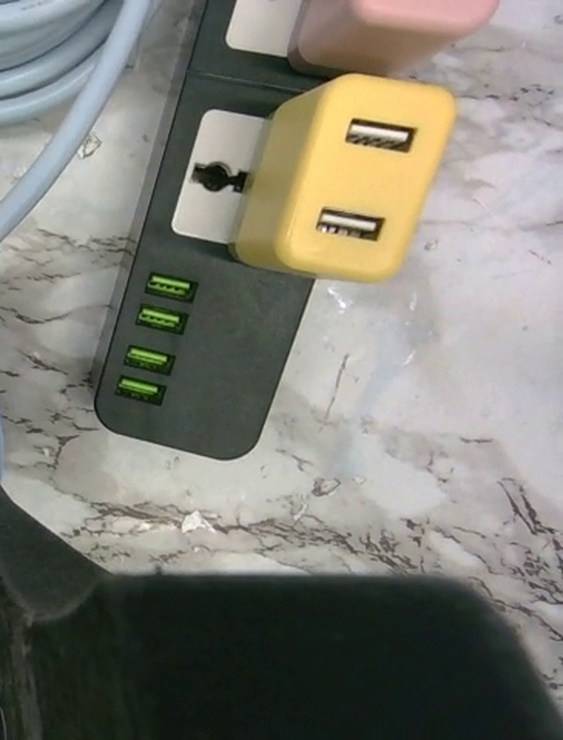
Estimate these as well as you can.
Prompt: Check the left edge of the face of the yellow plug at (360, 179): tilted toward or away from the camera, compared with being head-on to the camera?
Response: Toward the camera.

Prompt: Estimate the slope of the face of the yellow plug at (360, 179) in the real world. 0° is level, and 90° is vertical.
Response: 1 degree.

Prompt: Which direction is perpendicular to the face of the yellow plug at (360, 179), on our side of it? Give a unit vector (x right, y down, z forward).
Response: x=0.29, y=0.19, z=-0.94

